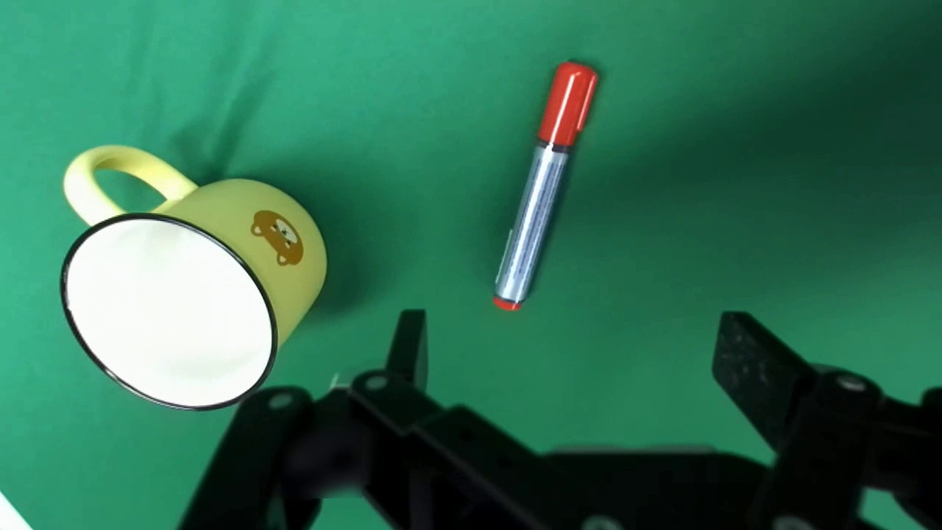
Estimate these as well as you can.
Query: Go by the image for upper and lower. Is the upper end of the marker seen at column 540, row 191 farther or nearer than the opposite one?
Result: nearer
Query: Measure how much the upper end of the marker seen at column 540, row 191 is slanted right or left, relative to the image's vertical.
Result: 17° right
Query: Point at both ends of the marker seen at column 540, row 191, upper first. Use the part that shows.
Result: column 579, row 64 and column 504, row 309
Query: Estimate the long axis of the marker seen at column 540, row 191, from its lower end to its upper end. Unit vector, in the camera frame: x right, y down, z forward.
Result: (0.23, -0.88, -0.41)
